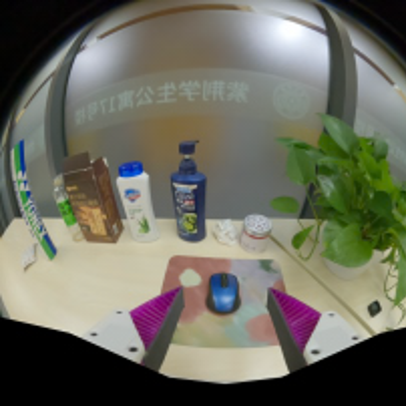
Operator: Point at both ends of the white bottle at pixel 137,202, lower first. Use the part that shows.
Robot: 148,242 and 129,162
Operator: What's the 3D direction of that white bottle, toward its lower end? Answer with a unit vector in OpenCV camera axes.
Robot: x=0.04, y=0.87, z=0.49
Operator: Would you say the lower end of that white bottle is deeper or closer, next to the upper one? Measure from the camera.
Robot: deeper
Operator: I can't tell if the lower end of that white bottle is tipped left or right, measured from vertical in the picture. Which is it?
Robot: right
